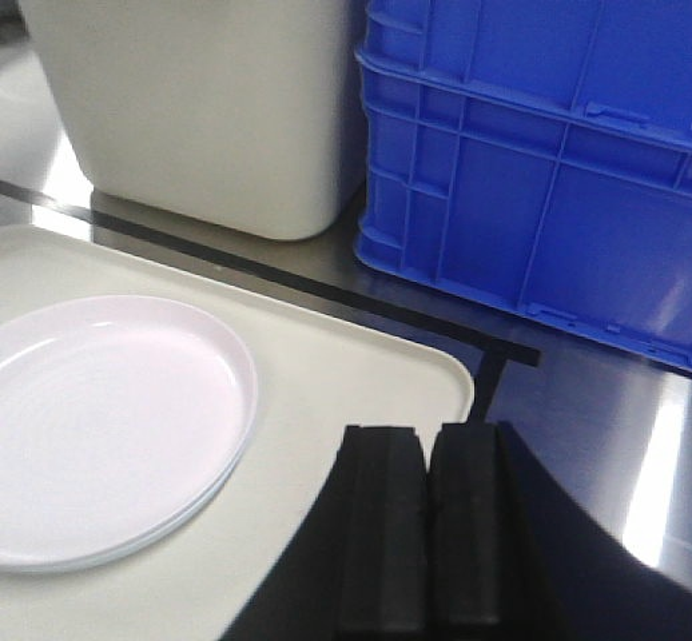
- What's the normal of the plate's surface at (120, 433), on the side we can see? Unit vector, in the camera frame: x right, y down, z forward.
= (-0.01, -0.74, -0.67)
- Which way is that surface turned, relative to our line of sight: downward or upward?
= up
